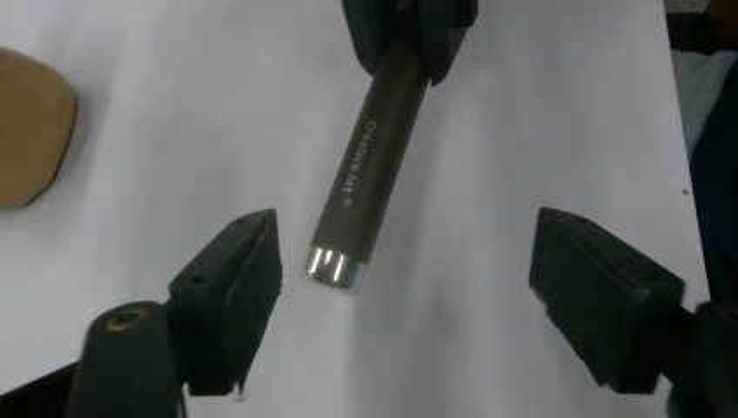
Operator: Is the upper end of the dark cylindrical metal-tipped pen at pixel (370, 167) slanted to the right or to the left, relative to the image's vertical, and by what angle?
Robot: right by 21°
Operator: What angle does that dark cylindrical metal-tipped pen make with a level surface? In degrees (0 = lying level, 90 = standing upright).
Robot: 3°
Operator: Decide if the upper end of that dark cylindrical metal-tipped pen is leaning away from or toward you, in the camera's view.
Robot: away
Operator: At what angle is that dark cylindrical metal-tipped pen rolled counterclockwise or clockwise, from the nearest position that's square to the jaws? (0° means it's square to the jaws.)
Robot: CW by 23°
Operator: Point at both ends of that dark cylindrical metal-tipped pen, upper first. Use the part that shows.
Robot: (418, 41) and (326, 285)
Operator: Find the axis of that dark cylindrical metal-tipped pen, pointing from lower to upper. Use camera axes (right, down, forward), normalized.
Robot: (0.33, -0.90, 0.27)
